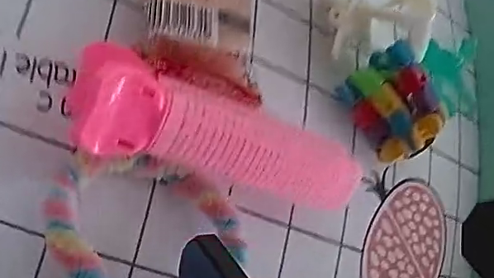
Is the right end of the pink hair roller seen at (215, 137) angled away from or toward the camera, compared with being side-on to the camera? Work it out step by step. Ends: right (359, 185); left (69, 90)
Axis, left to right (right, down, forward): [0.80, 0.26, 0.54]
Result: away
